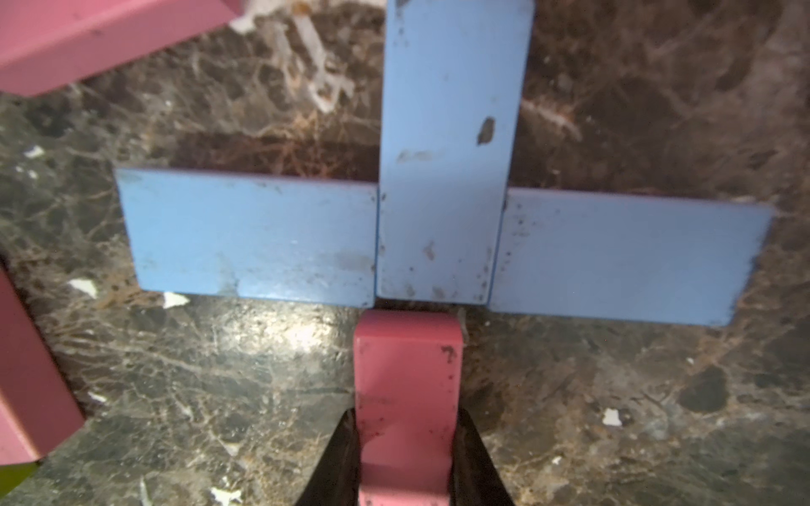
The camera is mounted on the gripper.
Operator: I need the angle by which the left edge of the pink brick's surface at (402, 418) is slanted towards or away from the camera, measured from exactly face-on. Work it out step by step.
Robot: Normal (right, down, forward): x=-0.02, y=0.23, z=-0.97
Result: 2° away
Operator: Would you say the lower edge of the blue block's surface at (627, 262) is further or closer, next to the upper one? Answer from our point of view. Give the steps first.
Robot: Normal (right, down, forward): x=-0.01, y=0.28, z=-0.96
Result: Further
